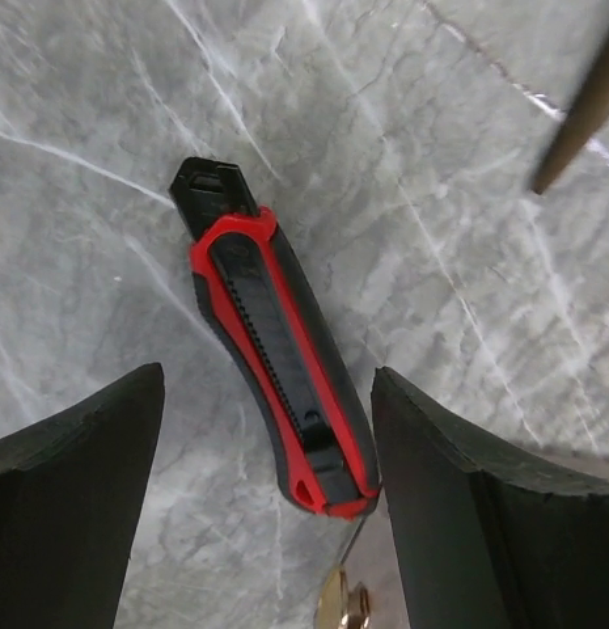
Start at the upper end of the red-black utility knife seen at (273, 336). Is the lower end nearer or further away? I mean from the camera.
further away
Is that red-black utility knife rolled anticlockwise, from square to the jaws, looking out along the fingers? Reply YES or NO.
YES
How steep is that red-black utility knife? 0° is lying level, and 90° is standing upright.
2°
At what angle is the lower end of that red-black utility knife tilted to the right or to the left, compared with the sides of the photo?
24° to the right
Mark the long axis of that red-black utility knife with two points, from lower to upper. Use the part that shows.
(357, 519) and (192, 156)
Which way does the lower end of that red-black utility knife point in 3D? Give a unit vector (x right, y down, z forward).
[0.32, 0.79, 0.53]
